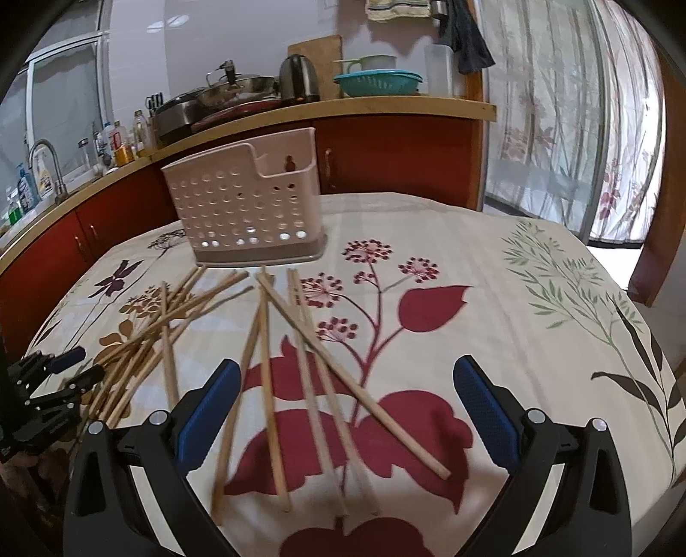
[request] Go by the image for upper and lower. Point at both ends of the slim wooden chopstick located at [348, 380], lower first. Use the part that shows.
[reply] [447, 477] and [256, 273]
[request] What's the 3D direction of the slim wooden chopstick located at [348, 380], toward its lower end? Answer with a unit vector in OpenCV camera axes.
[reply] x=0.59, y=0.44, z=-0.68
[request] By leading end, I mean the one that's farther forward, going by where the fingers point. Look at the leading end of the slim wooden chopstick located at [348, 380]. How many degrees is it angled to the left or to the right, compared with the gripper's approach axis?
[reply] Left by 38°
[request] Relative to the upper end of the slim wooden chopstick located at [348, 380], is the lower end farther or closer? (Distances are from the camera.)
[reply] Closer
